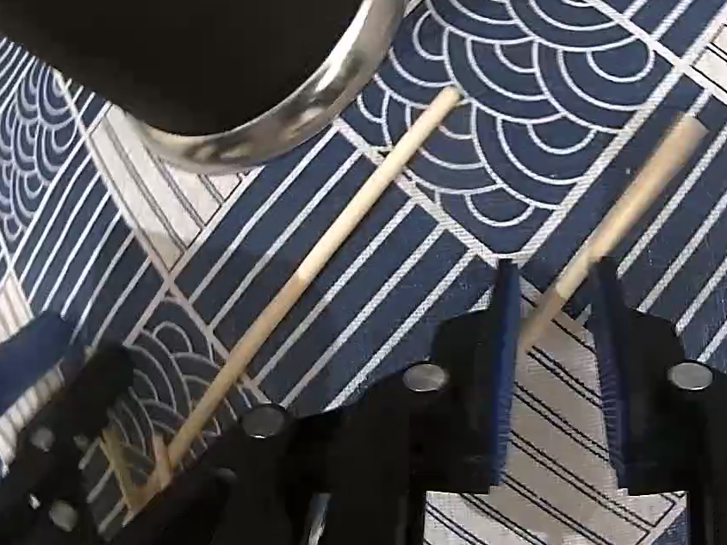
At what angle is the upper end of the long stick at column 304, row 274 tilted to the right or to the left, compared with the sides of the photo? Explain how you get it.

Ends: upper column 456, row 90; lower column 168, row 463
Result: right by 38°

